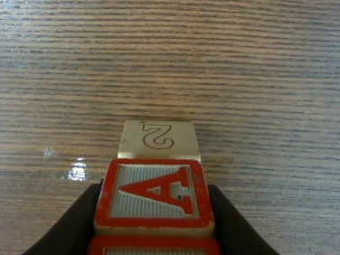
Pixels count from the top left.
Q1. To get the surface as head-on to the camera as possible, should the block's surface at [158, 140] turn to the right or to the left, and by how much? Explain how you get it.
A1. Normal (right, down, forward): [0.05, -0.93, -0.37]
Result: turn it 5 deg to the left

